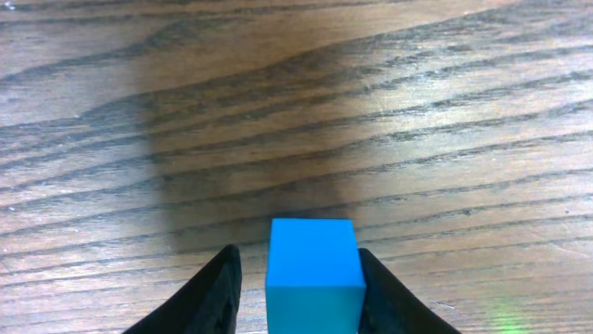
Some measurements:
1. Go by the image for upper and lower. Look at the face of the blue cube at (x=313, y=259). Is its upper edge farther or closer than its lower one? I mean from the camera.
Farther
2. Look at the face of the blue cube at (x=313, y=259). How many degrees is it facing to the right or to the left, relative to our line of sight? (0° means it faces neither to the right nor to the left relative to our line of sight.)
Right by 5°
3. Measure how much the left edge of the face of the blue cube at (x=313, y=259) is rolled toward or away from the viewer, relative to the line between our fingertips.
0°
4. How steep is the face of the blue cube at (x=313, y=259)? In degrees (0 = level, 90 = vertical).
88°
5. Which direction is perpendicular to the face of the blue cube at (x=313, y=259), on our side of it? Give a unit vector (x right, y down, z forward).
(0.02, -0.85, -0.53)
